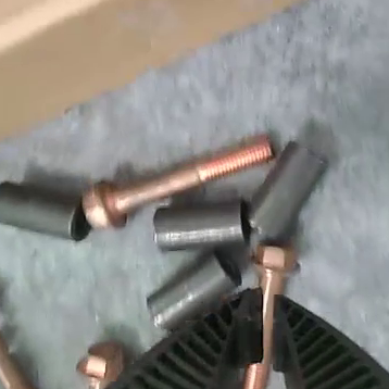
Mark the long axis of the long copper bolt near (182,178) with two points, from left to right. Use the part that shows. (85,213) and (272,146)
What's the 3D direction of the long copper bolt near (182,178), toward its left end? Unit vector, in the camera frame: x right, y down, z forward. x=-0.92, y=0.34, z=0.19
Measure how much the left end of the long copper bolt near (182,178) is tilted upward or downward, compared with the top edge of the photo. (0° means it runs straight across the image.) Down by 20°
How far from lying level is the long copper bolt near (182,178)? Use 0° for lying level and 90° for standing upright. 6°
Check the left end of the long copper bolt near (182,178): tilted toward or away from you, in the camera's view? Away
